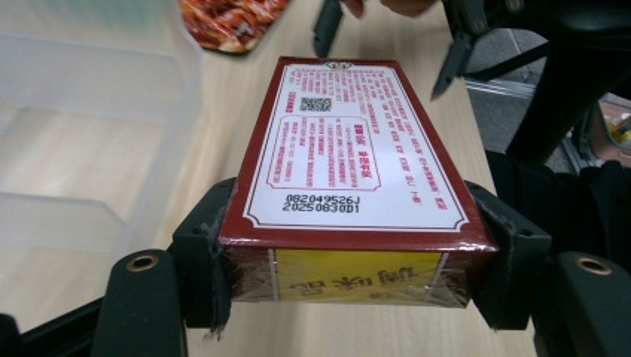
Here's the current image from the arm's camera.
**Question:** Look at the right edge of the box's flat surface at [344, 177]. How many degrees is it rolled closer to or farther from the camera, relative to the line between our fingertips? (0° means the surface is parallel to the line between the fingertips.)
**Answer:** 0°.

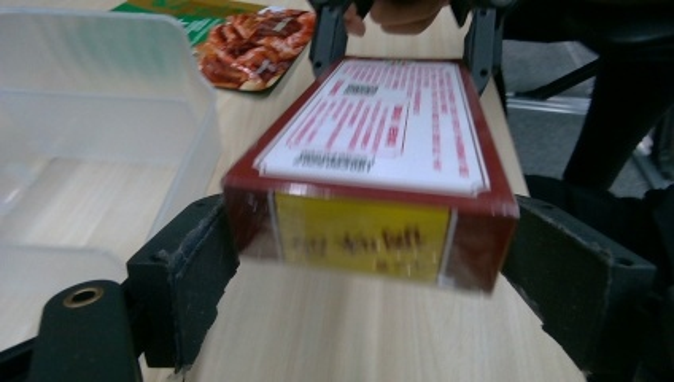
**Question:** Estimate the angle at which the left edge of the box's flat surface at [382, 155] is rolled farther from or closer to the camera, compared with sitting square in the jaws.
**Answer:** Farther by 1°.

